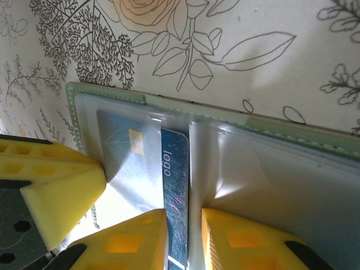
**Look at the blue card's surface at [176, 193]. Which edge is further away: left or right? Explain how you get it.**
Normal (right, down, forward): [-0.59, 0.31, -0.75]
Result: left

